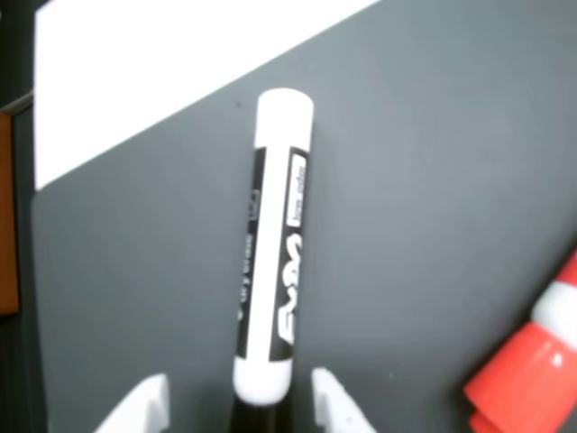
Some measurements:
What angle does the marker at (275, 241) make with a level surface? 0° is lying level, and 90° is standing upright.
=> 1°
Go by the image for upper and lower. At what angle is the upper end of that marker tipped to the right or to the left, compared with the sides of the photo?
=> 6° right
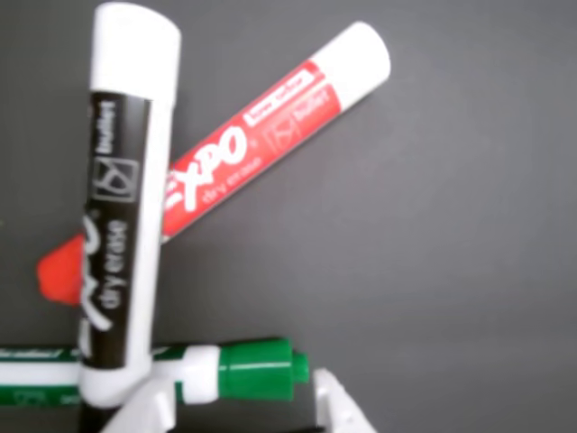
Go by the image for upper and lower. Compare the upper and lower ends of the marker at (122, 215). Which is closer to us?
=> upper
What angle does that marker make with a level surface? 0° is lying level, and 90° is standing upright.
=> 4°
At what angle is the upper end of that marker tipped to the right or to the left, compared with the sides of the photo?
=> 3° right
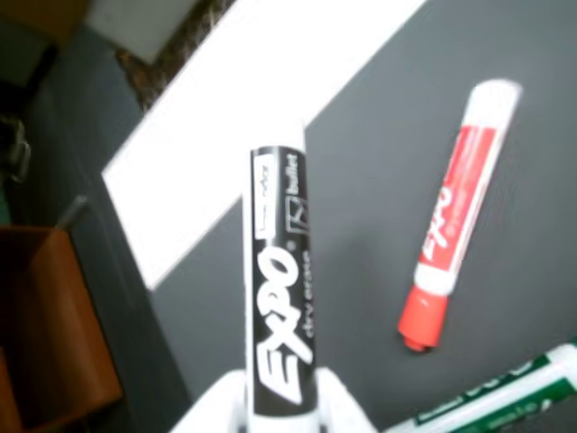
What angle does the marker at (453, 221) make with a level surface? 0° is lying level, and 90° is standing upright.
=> 1°
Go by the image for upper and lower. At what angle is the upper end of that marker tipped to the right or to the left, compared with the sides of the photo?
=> 17° right
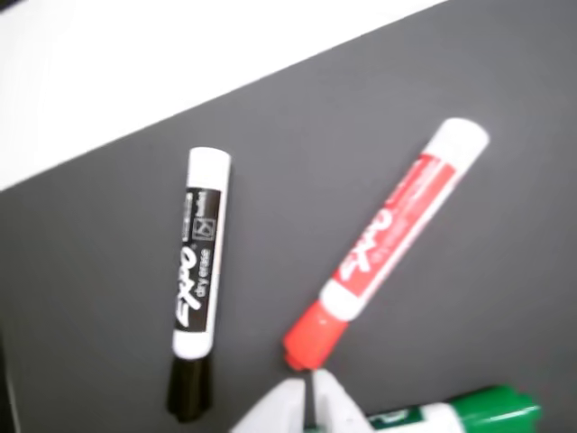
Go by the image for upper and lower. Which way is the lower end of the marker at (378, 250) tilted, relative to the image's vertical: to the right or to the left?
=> left
